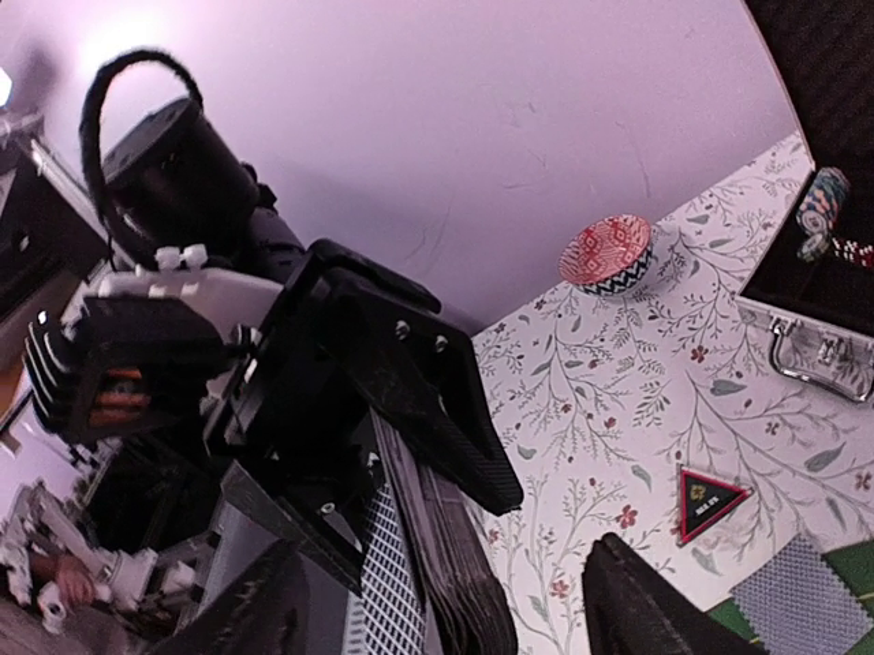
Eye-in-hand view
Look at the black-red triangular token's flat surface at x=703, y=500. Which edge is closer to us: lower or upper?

lower

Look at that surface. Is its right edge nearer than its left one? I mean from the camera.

yes

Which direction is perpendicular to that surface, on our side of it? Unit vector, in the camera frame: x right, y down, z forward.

(-0.56, -0.68, -0.48)

